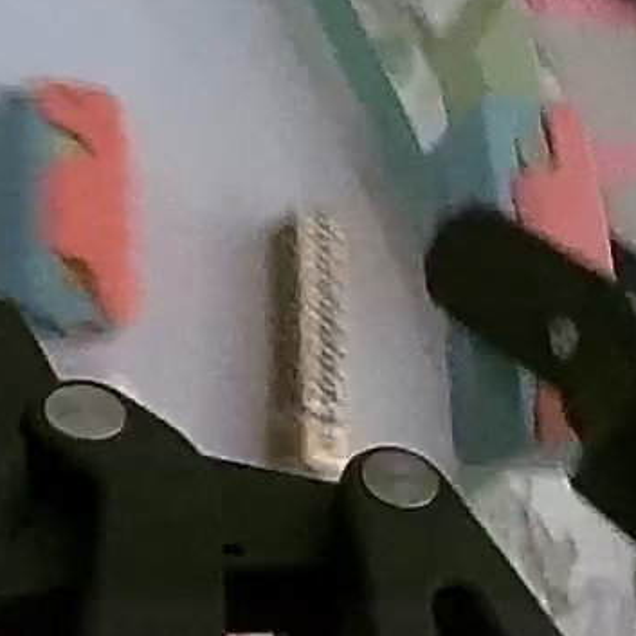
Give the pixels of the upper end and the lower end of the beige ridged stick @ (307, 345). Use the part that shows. (301, 212) and (307, 477)
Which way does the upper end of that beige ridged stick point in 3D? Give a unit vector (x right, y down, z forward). x=-0.08, y=-0.95, z=0.31
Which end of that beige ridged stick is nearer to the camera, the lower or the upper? lower
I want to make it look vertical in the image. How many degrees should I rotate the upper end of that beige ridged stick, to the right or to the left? turn it right by 1°
